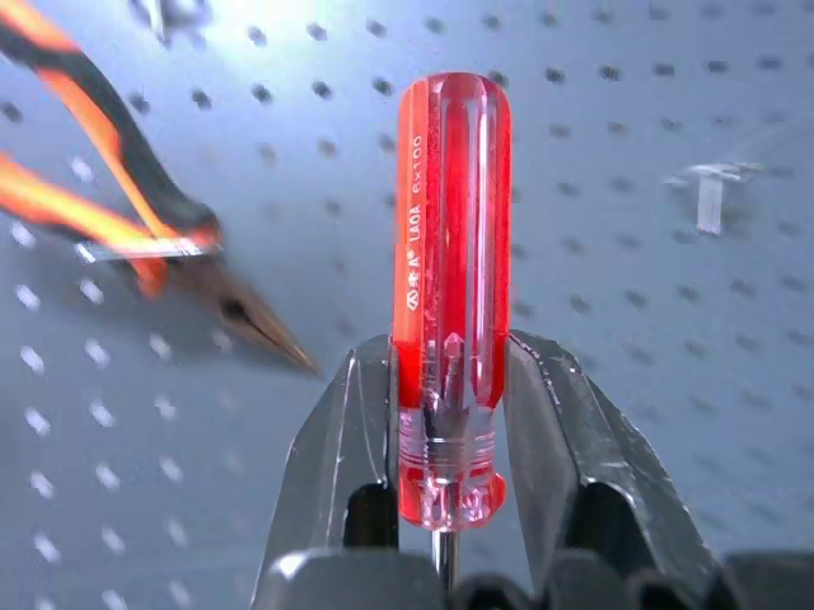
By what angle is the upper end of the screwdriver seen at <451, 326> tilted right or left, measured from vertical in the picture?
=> 0°
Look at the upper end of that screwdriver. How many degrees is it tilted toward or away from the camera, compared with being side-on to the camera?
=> 7° toward
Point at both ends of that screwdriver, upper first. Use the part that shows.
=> <449, 73> and <452, 589>
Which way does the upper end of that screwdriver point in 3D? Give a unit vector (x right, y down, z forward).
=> (-0.01, -1.00, -0.05)
